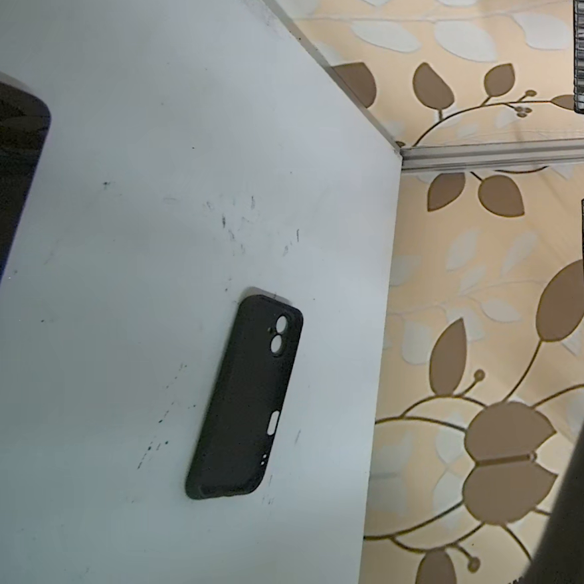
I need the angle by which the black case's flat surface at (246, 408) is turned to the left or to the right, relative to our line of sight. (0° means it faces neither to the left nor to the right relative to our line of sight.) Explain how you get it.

Normal (right, down, forward): (0.84, -0.03, -0.54)
Result: 55° to the right

